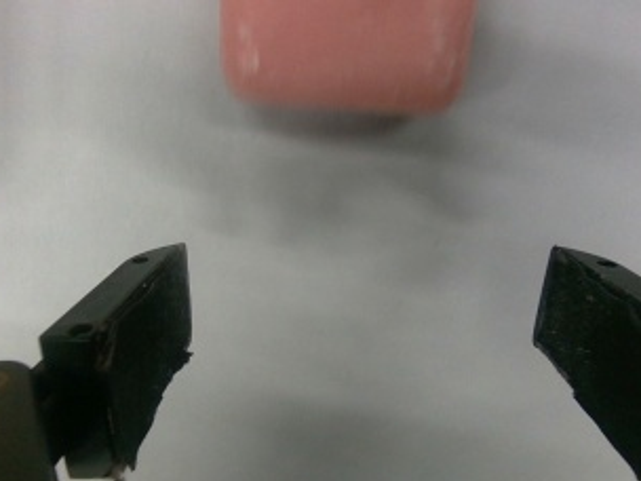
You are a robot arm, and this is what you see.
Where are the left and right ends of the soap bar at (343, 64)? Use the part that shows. (220, 63) and (469, 66)
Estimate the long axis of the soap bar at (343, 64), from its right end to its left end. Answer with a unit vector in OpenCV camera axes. (-1.00, -0.01, -0.01)
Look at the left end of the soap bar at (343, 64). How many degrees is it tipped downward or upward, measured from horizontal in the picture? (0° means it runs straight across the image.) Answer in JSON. {"direction": "up", "degrees": 1}
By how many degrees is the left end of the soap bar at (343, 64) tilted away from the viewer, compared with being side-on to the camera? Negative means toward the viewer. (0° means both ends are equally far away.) -3
